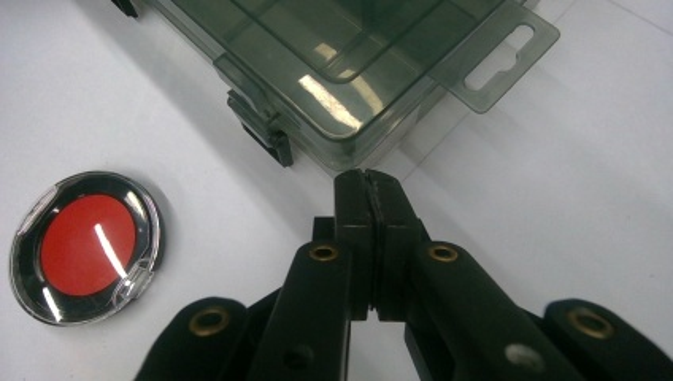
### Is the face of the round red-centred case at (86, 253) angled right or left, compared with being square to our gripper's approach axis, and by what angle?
Left by 4 degrees

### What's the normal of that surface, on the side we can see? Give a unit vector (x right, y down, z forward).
(-0.05, -0.24, -0.97)

